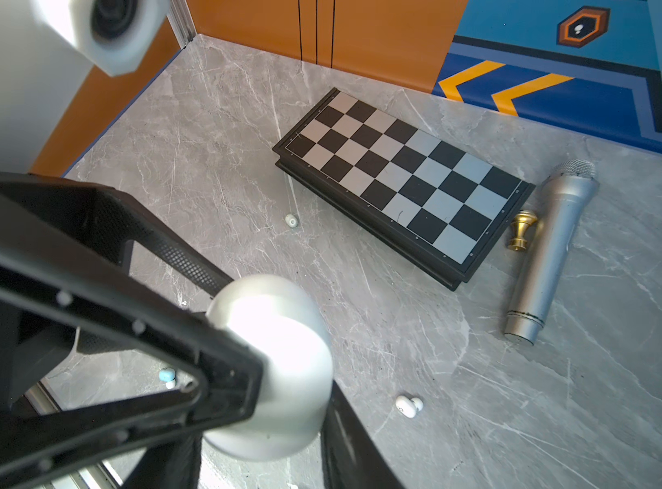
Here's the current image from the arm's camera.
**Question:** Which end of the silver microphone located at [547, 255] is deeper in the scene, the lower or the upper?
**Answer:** upper

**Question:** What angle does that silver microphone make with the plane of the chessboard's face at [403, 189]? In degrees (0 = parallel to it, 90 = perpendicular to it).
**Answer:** 3°

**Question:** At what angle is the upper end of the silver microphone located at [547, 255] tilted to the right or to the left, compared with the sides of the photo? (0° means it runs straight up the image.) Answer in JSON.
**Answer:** {"direction": "right", "degrees": 19}

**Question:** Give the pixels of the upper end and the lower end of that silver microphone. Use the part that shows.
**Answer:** [580, 159] and [517, 342]

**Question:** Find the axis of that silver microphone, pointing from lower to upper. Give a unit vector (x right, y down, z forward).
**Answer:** x=0.46, y=-0.83, z=0.32

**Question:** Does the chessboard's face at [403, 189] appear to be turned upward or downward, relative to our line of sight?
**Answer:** up

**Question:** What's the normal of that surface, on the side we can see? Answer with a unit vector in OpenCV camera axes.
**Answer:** x=0.04, y=-0.40, z=-0.92

